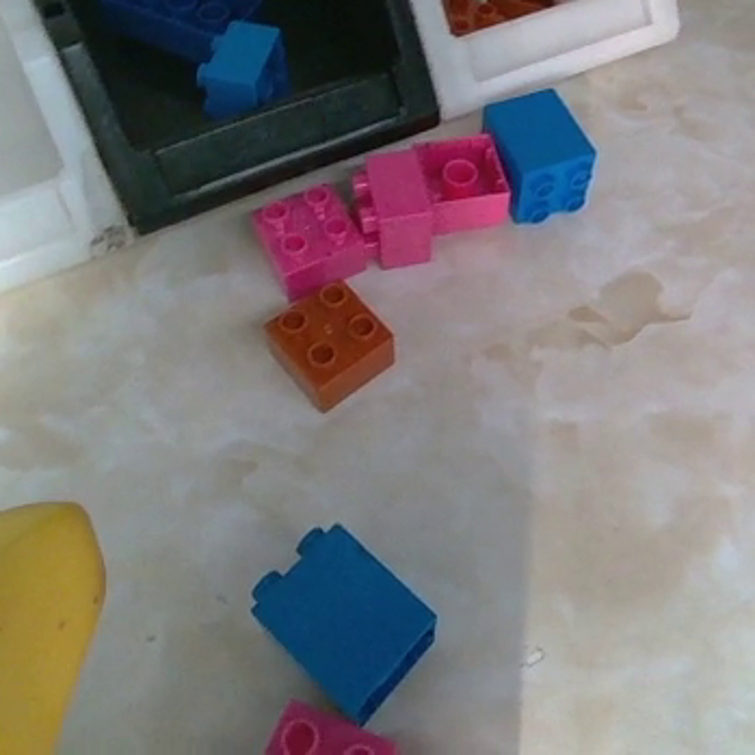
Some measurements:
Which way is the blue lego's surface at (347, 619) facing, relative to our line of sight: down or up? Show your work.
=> Normal (right, down, forward): x=-0.04, y=-0.45, z=-0.89
Result: up
